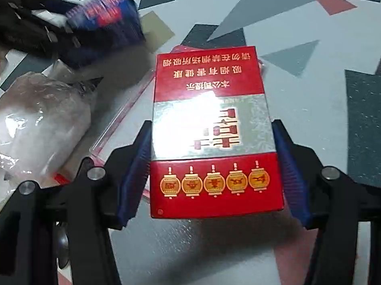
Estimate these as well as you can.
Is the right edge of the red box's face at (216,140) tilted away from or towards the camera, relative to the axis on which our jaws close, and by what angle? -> 5 degrees towards
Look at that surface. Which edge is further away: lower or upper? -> upper
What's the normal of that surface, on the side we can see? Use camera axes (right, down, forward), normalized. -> (-0.16, -0.33, -0.93)
